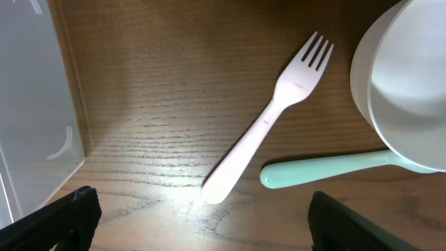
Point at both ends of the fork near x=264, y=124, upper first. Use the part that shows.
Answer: x=328, y=39 and x=205, y=200
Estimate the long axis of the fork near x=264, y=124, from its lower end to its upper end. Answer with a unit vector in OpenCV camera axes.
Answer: [0.54, -0.79, -0.30]
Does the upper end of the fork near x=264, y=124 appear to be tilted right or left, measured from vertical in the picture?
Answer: Right
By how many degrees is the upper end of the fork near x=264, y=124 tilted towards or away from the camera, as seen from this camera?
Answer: Towards by 14 degrees
